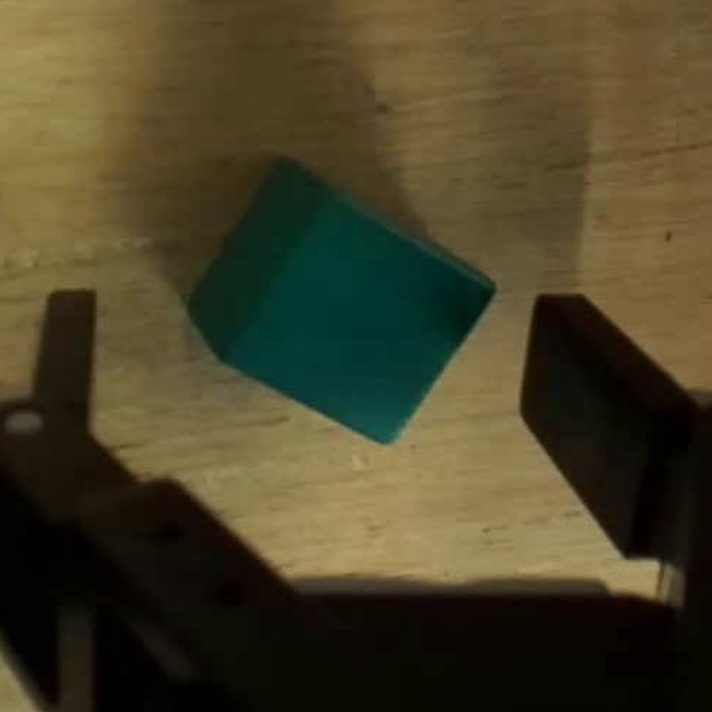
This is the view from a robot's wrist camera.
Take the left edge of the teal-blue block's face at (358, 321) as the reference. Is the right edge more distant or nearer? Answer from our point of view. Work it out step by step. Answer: Normal (right, down, forward): (0.29, 0.40, -0.87)
Result: more distant
